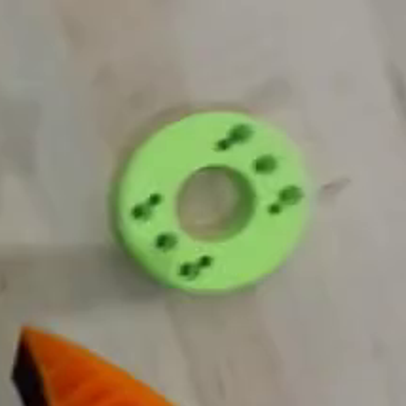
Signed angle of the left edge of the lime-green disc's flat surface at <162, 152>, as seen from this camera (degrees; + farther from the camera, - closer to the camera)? -17
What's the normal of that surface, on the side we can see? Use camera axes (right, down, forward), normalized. x=0.35, y=-0.06, z=-0.94
